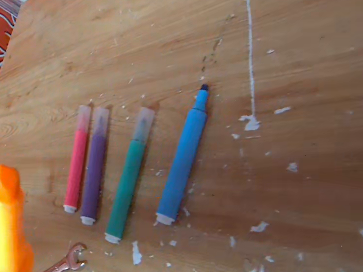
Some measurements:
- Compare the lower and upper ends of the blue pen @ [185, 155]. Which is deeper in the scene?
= upper
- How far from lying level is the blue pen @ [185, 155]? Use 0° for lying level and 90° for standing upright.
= 1 deg
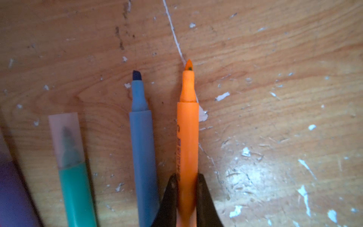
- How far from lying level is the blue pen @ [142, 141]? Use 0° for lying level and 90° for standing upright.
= 1 deg
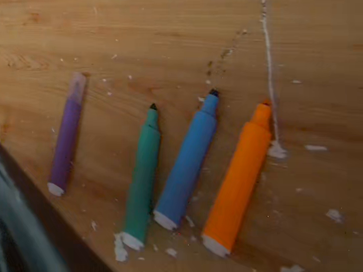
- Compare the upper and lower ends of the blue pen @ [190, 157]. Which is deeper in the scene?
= upper
